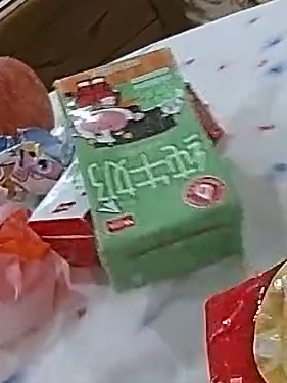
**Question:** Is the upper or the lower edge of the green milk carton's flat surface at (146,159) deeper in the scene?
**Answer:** the upper edge

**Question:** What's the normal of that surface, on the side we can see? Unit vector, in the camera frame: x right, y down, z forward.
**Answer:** [-0.16, -0.60, -0.78]

